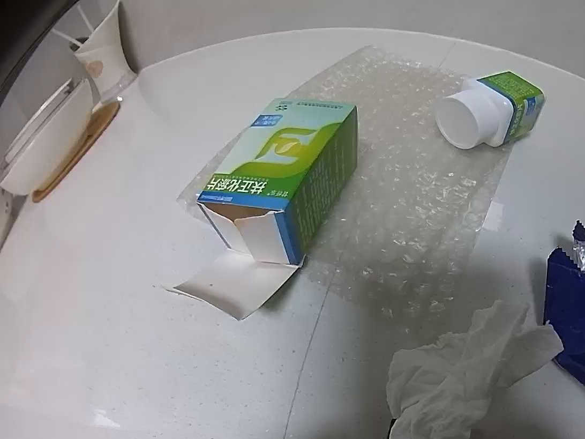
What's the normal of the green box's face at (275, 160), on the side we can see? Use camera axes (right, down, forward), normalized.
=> [-0.26, -0.58, -0.77]
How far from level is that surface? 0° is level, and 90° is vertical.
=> 2°.
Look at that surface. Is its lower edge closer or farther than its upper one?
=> Closer.
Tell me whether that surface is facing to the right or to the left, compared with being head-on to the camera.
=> To the left.
